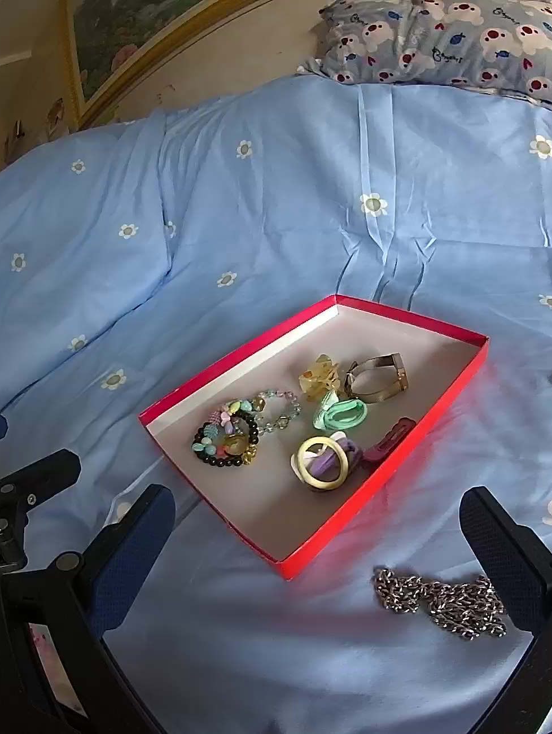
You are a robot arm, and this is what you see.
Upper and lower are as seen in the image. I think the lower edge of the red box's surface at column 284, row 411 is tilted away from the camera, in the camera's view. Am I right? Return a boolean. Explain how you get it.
Normal (right, down, forward): (-0.23, -0.82, -0.52)
Result: False
